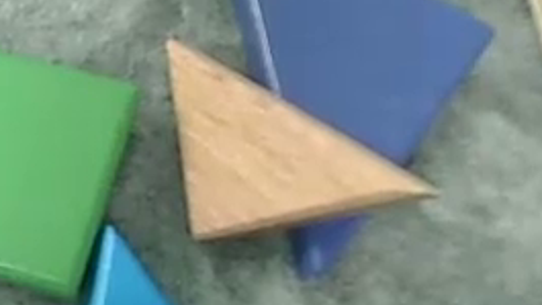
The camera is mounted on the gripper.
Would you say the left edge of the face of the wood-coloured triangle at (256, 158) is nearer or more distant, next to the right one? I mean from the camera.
more distant
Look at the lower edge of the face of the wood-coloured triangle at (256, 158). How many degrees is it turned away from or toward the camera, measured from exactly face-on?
toward by 8 degrees
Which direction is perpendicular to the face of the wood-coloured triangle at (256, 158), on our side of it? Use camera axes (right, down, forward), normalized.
(-0.38, -0.13, -0.91)
